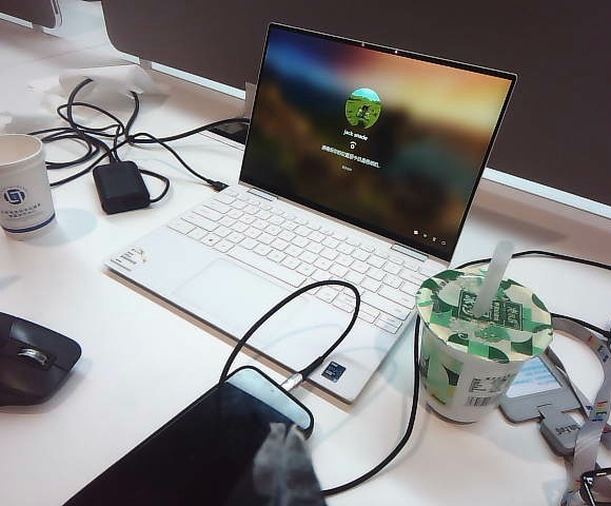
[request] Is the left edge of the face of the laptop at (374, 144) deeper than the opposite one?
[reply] Yes.
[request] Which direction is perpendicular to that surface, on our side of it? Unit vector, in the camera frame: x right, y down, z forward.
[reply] (-0.53, 0.18, -0.83)
